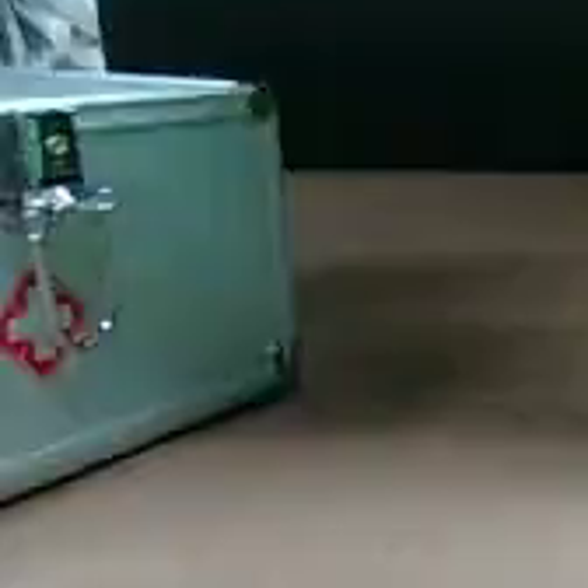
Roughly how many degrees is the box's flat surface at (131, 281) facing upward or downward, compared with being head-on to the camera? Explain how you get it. Normal (right, down, forward): x=0.84, y=0.07, z=-0.54
Result: 6° down
